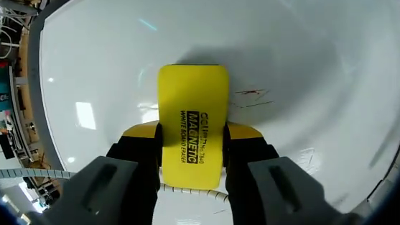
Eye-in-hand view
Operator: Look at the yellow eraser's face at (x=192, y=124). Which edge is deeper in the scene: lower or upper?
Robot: The lower edge.
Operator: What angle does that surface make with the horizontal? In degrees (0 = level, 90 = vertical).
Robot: 10°.
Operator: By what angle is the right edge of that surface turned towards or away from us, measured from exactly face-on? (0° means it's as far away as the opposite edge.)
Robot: 3° towards us.
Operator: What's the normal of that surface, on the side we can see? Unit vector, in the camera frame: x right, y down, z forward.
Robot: (0.00, 0.25, -0.97)
